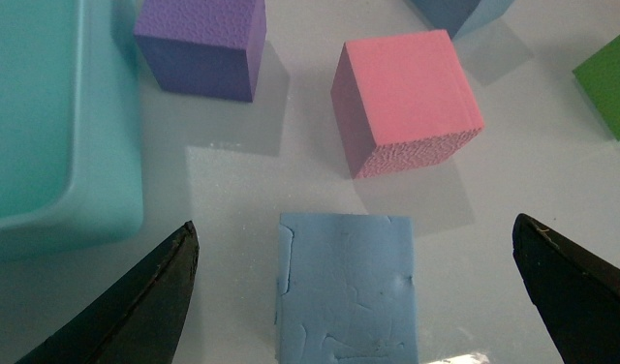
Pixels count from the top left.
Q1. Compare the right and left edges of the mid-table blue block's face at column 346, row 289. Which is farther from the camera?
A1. right

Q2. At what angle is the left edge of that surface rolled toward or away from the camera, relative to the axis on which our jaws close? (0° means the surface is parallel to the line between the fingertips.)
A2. 4 degrees toward

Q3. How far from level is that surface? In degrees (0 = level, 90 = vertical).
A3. 1 degree

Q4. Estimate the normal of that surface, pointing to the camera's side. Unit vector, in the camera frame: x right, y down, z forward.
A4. (0.09, -0.28, -0.96)

